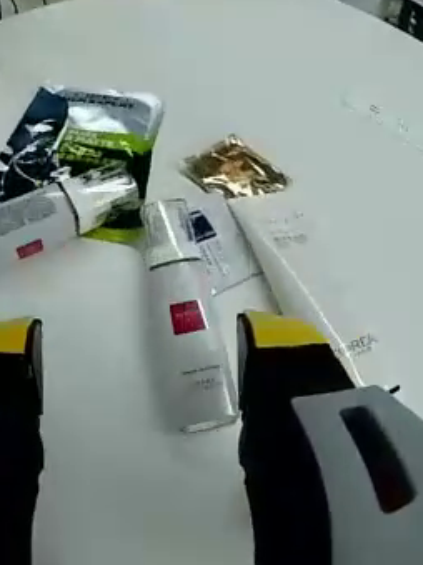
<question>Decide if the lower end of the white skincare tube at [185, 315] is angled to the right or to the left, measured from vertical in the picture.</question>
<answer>to the right</answer>
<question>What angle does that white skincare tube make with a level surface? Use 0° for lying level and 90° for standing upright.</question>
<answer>1 degree</answer>
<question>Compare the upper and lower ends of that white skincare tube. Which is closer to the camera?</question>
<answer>the lower end</answer>
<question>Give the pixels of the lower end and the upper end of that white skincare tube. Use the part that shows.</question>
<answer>[208, 429] and [160, 200]</answer>
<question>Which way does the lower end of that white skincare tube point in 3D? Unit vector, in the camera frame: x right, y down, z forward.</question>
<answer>x=0.24, y=0.87, z=-0.43</answer>
